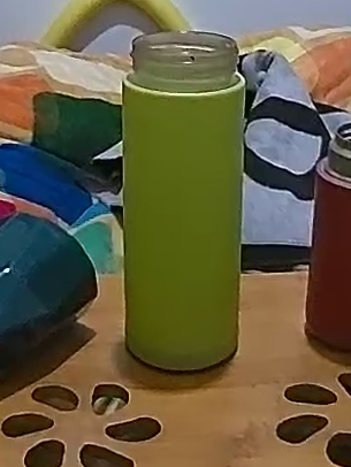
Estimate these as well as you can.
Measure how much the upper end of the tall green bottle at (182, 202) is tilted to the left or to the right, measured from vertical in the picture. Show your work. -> Ends: upper (183, 32); lower (181, 370)
Result: 0 degrees
